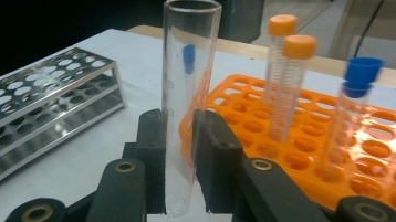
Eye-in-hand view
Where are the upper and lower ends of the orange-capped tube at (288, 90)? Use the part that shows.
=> (300, 36) and (277, 140)
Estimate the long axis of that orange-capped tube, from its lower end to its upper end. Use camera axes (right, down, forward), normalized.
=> (-0.04, -0.83, -0.56)
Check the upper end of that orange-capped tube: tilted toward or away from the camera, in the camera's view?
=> toward the camera
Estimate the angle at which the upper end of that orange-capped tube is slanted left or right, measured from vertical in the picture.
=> 12 deg right
